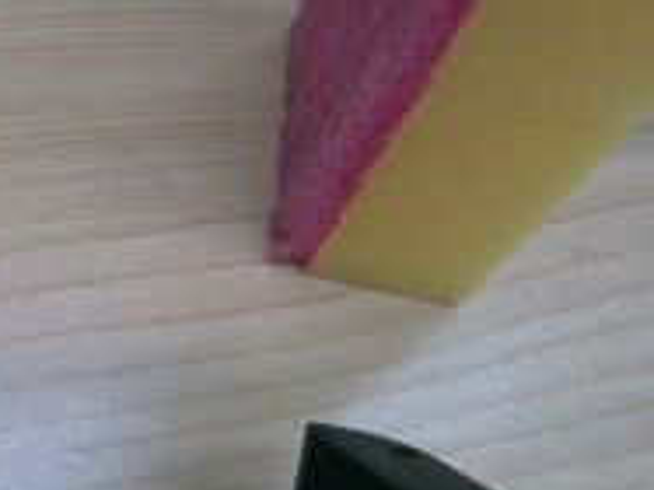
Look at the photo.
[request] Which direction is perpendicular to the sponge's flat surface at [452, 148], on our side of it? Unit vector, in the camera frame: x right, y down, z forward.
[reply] (0.00, 0.72, -0.70)
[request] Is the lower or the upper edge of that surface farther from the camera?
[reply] The lower edge.
